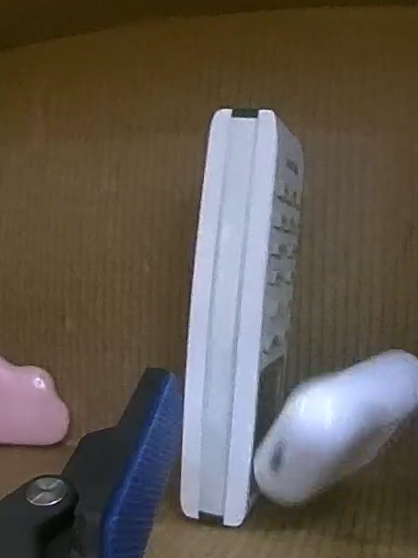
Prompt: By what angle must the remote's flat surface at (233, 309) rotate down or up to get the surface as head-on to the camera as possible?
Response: Turn it up by 4 degrees

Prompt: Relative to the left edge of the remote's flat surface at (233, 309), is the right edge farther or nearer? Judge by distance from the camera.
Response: Nearer

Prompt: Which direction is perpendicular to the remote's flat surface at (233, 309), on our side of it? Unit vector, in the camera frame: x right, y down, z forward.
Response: (-0.34, 0.02, -0.94)

